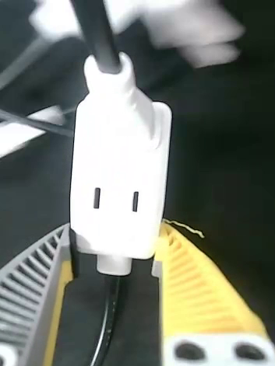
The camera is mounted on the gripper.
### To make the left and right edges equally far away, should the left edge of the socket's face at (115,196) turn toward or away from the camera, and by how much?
turn it toward the camera by 9 degrees

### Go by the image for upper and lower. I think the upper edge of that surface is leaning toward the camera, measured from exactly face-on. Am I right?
yep

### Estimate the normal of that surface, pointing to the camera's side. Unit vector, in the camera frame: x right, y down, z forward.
[-0.10, 0.18, -0.98]

